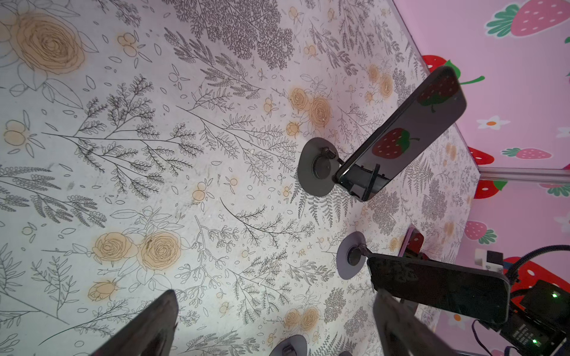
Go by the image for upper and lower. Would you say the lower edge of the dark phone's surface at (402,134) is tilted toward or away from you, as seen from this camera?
Away.
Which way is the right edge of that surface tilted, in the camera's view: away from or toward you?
Away.
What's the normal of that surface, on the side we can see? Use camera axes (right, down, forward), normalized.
[0.23, 0.54, -0.81]
